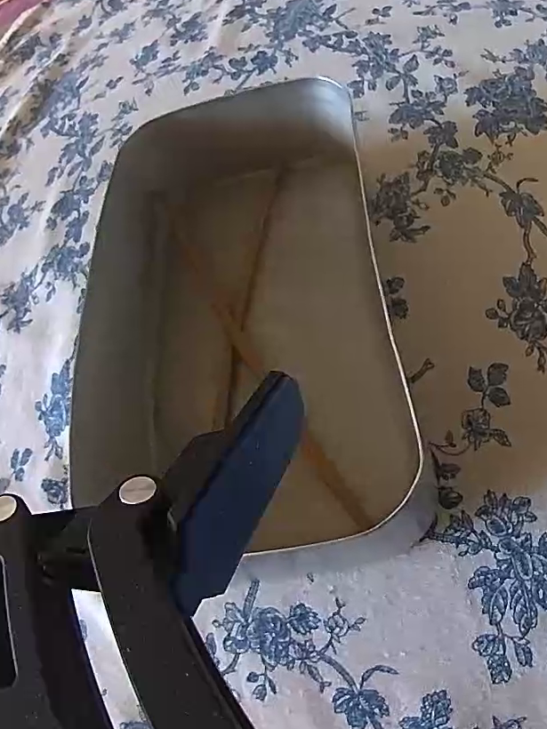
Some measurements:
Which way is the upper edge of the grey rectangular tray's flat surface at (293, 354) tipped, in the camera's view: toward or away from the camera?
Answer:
Away
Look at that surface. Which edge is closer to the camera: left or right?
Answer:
Right
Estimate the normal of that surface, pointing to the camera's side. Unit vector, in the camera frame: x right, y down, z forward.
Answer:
(-0.33, -0.42, -0.85)
